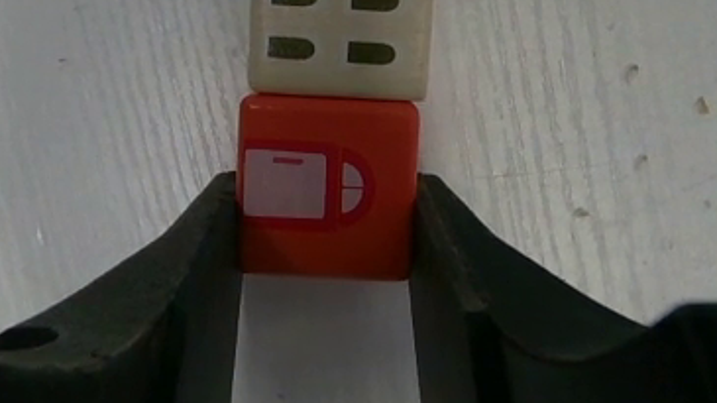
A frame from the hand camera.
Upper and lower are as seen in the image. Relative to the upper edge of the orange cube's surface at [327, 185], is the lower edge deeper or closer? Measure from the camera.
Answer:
deeper
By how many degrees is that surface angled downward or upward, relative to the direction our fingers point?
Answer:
44° up
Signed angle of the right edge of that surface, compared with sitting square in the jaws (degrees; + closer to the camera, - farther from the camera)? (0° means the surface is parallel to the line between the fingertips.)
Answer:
-1
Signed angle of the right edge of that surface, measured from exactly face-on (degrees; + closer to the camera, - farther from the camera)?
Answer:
0
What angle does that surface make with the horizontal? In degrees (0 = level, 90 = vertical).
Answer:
3°
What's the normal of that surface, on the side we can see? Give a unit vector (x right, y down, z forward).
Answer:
x=0.04, y=0.25, z=-0.97
